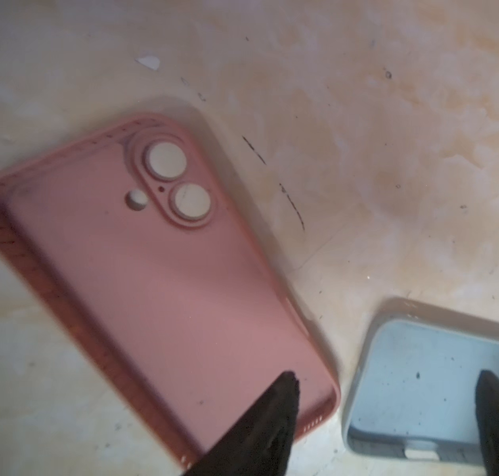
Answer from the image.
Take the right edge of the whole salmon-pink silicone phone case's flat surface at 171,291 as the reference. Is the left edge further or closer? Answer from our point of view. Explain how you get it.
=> Normal (right, down, forward): x=-0.17, y=0.14, z=-0.98
Result: further
